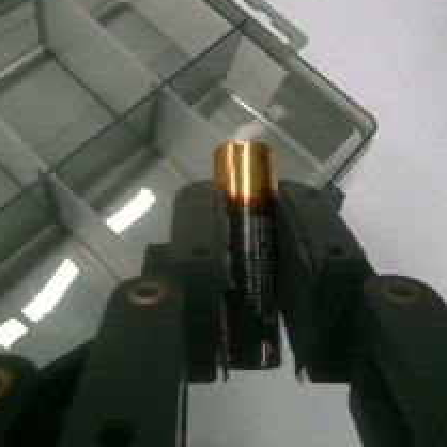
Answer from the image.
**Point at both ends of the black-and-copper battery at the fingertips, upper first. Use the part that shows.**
<246, 141> and <255, 369>

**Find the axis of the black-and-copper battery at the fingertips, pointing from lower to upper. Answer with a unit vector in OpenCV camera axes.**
x=-0.02, y=-0.98, z=0.20

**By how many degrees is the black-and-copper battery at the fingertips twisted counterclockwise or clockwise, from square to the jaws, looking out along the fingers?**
Counterclockwise by 1°.

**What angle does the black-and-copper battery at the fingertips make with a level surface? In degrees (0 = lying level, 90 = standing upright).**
7°.

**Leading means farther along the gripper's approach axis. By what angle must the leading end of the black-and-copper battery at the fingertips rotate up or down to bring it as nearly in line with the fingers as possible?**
Turn it down by 57°.

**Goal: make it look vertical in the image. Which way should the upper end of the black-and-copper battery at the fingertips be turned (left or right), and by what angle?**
Turn it right by 2°.

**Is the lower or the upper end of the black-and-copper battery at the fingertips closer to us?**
The lower end.

